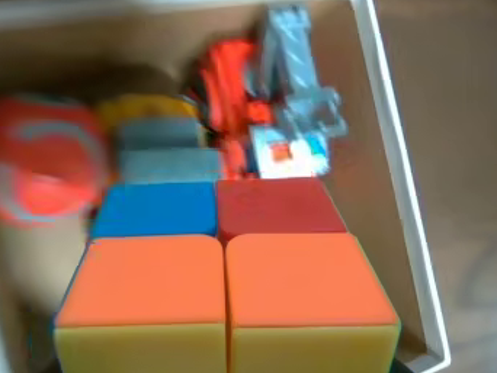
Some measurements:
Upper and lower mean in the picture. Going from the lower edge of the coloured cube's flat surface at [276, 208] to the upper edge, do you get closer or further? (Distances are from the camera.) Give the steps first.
Normal (right, down, forward): x=0.03, y=-0.89, z=-0.46
Result: Further.
